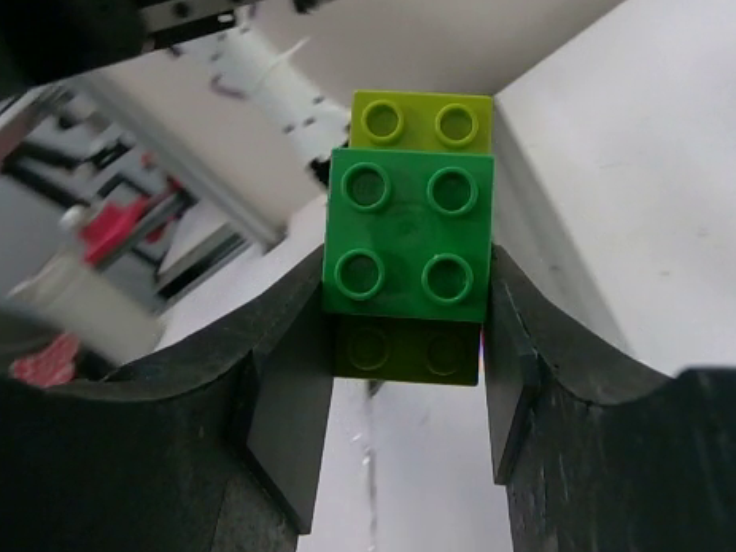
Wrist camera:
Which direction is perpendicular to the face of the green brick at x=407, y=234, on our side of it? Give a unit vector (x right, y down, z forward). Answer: x=-0.12, y=0.02, z=-0.99
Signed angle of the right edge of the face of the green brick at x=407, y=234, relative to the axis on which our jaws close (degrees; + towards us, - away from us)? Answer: 0
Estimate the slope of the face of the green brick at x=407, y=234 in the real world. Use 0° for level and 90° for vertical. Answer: 57 degrees
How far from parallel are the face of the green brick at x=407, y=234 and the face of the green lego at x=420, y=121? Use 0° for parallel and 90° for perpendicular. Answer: 5 degrees
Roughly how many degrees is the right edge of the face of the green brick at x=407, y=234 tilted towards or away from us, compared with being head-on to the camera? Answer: 3 degrees towards us
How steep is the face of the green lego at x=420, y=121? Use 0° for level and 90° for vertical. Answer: 54 degrees
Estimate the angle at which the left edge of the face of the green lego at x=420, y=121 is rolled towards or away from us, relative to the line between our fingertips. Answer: 0 degrees
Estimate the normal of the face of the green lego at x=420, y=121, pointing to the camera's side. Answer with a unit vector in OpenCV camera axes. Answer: x=-0.11, y=-0.06, z=-0.99
